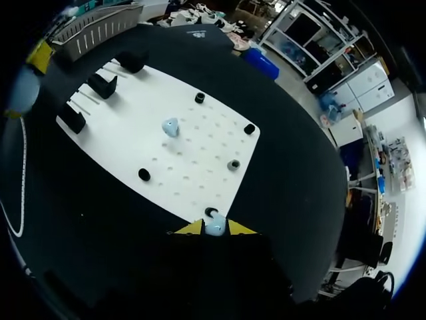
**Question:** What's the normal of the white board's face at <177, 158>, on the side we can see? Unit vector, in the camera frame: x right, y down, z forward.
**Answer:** x=0.30, y=-0.26, z=-0.92

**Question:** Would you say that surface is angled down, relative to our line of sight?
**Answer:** no

